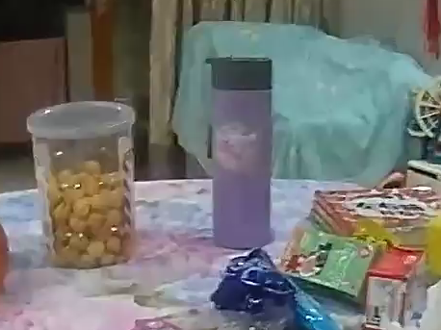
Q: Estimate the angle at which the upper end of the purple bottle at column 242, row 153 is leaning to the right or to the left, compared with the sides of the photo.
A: left by 2 degrees
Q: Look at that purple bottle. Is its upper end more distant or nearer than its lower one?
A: nearer
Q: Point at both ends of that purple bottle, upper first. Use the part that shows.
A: column 238, row 58 and column 245, row 249
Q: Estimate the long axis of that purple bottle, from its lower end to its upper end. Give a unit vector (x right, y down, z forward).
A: (-0.04, -0.98, -0.18)
